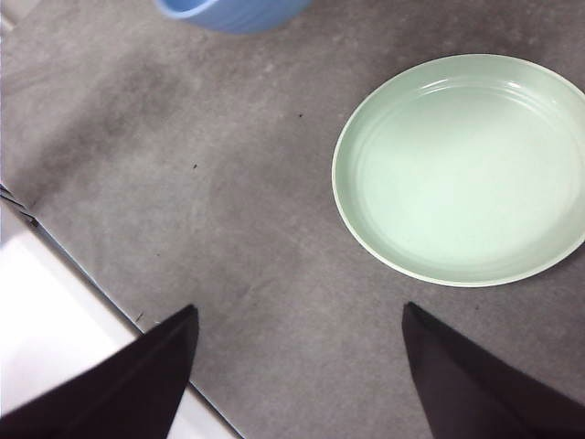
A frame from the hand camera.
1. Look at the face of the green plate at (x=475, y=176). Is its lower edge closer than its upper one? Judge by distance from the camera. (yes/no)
yes
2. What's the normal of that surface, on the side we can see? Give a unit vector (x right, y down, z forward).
[-0.32, -0.36, -0.88]
